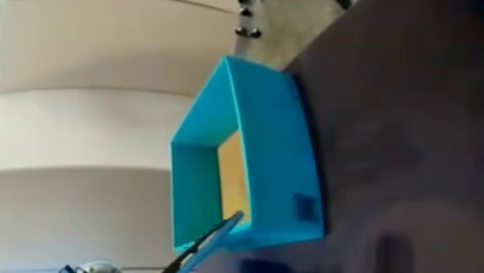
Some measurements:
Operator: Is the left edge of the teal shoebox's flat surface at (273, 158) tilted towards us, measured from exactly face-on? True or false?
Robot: true
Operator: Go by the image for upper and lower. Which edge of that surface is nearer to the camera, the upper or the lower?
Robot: the lower edge
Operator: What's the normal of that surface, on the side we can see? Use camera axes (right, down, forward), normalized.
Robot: [0.49, -0.45, -0.75]
